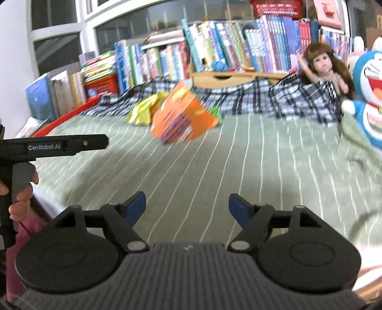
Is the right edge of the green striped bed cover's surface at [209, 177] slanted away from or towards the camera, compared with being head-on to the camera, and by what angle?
5° towards
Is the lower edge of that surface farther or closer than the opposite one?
Closer
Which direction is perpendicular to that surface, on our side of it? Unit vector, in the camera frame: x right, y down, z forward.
(-0.12, -0.82, -0.57)
